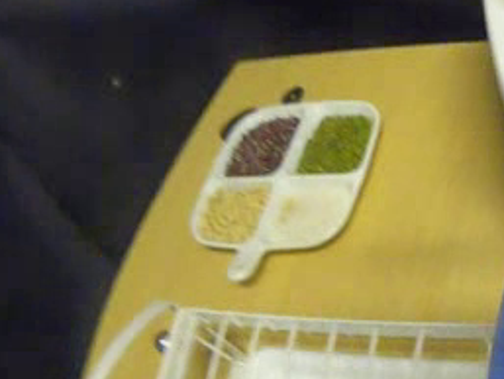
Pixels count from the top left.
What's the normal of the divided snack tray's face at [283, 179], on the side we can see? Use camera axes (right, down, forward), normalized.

(-0.53, -0.54, -0.65)

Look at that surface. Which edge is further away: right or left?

The left edge

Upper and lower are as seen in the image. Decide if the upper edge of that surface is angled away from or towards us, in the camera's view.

Away from us

